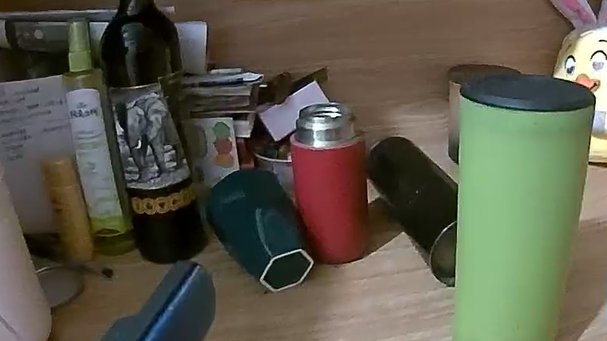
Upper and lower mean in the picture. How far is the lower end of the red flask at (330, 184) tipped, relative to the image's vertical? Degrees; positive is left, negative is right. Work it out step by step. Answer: Ends: lower (339, 264); upper (322, 104)
Result: -6
